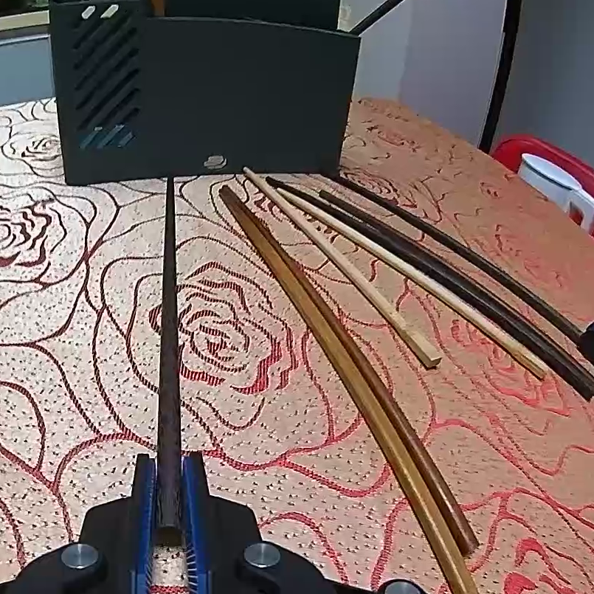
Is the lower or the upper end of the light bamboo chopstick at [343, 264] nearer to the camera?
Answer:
lower
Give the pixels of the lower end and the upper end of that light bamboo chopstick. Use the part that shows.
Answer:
[435, 367] and [242, 170]
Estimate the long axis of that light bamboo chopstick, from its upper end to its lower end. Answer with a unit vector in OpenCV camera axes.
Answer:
x=0.50, y=0.61, z=-0.62
